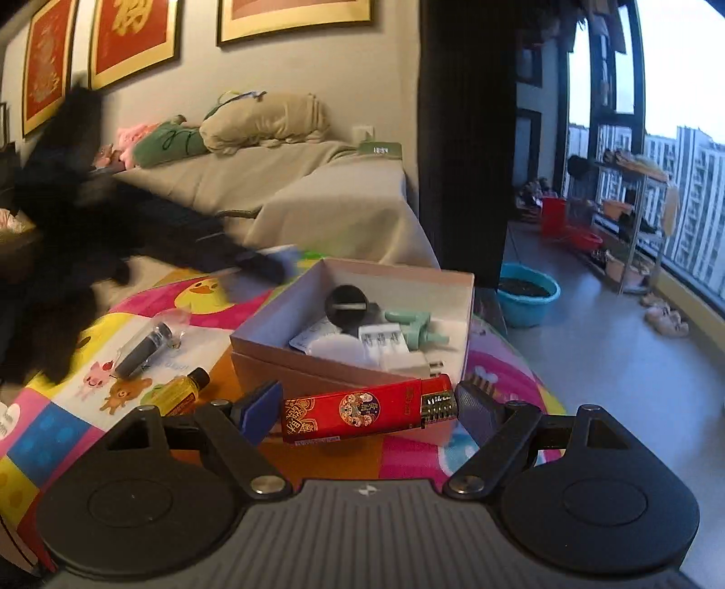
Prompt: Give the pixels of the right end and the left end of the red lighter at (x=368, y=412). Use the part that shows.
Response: (x=454, y=394) and (x=281, y=426)

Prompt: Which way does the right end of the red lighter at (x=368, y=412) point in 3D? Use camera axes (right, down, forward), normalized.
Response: [0.98, -0.18, 0.04]

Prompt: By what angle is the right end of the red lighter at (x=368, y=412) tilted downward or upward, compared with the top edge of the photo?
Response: upward by 10°

